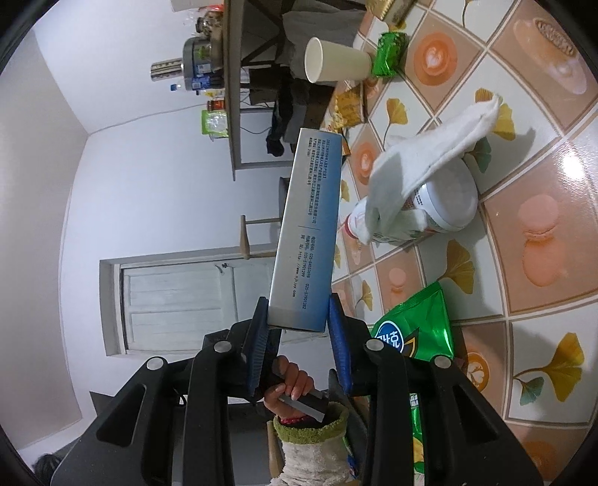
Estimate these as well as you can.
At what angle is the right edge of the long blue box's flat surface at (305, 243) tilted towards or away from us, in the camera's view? 6 degrees away
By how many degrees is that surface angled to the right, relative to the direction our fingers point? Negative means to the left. 3
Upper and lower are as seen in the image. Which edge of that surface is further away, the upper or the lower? upper
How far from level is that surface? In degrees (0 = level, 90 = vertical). 83 degrees
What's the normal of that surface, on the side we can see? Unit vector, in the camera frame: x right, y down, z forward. (0.07, -0.32, -0.95)
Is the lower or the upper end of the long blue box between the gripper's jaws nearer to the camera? lower
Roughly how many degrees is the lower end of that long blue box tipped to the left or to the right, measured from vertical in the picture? 8 degrees left
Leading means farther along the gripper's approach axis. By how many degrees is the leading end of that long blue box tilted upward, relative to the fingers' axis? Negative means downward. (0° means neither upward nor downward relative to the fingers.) 57
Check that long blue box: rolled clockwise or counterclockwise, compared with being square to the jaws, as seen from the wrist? CW
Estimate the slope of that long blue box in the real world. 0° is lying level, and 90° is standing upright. 16 degrees
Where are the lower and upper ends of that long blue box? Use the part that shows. (294, 330) and (320, 130)
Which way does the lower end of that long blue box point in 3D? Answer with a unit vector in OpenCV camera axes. (-0.14, 0.94, -0.32)
